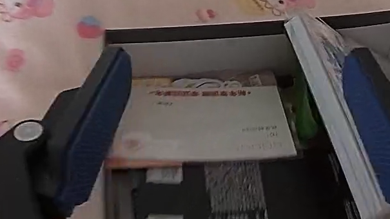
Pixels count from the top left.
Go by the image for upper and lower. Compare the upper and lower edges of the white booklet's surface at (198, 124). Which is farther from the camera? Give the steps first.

Normal (right, down, forward): (-0.01, -0.72, -0.69)
Result: upper

